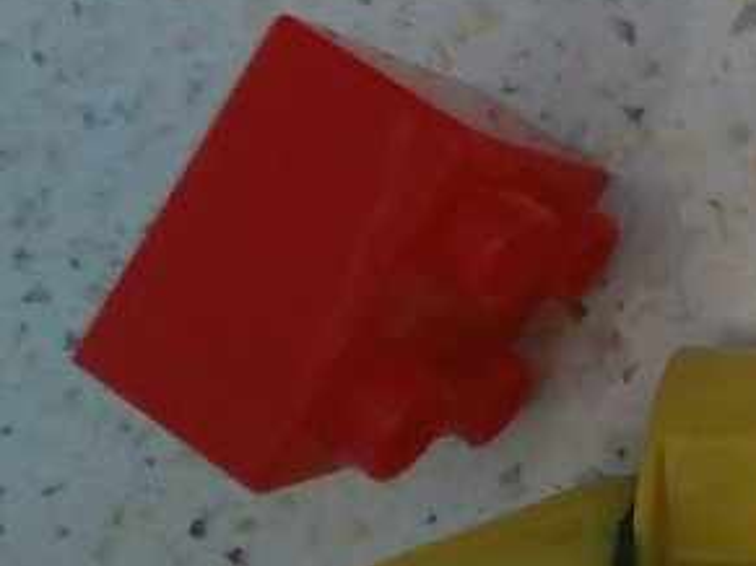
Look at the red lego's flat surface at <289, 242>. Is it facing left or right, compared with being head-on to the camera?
left
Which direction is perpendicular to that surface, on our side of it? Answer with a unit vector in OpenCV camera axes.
[-0.49, 0.01, -0.87]
